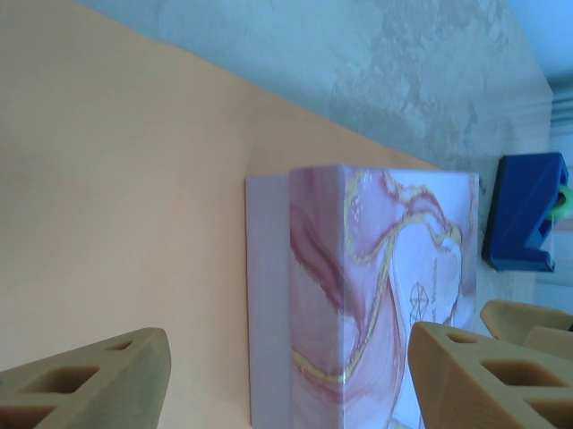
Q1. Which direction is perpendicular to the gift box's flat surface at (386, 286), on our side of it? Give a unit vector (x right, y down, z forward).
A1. x=0.68, y=0.05, z=-0.74

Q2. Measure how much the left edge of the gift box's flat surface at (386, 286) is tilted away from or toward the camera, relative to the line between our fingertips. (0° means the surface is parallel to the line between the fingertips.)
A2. Toward by 42°.

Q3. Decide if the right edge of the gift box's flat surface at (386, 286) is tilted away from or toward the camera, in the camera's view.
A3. Away.

